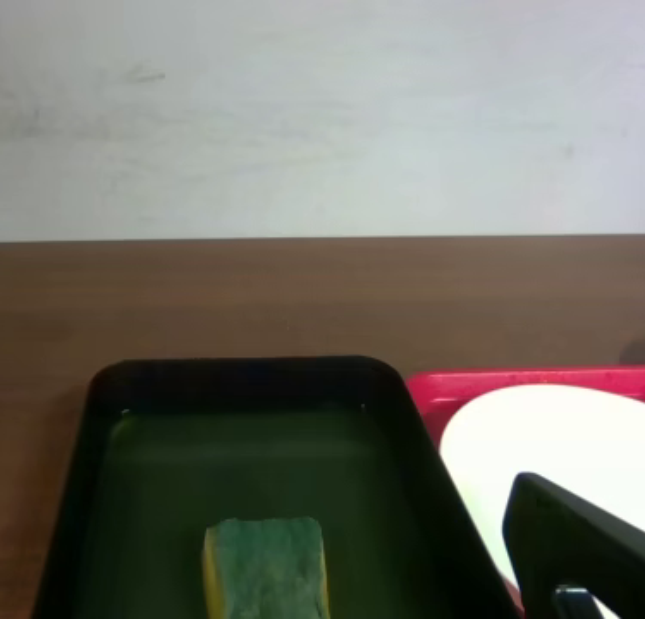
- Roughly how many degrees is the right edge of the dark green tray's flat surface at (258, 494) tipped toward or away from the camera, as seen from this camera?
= Away from the camera by 3 degrees
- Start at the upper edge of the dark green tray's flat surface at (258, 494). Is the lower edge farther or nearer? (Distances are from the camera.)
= Nearer
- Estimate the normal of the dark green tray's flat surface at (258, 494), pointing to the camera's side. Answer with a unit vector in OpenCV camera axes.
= [0.09, -0.86, -0.49]
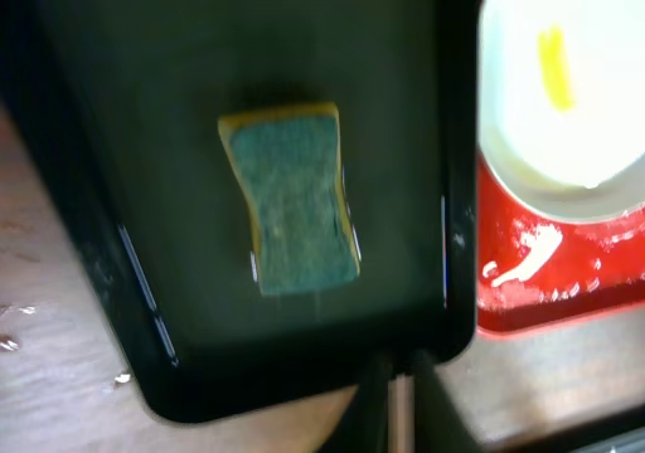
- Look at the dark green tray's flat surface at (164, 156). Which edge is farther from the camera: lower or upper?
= The lower edge
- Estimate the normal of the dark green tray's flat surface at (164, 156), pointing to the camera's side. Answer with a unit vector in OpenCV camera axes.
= [0.08, 0.39, -0.92]
